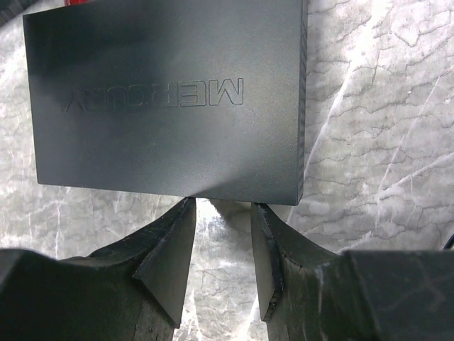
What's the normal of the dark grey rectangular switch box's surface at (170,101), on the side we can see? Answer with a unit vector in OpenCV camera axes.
(-0.33, 0.15, -0.93)
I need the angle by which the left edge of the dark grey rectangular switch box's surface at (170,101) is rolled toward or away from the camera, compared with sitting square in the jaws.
18 deg away from the camera
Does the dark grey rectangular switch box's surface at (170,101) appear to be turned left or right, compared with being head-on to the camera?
left
